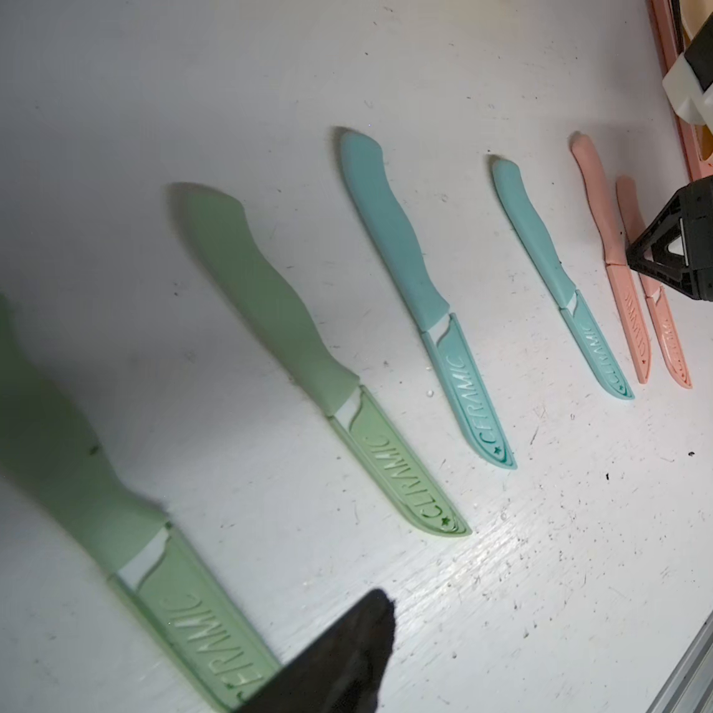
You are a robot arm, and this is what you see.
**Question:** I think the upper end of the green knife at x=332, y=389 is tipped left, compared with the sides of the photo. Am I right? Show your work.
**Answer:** Ends: upper x=172, y=186; lower x=456, y=545
Result: yes

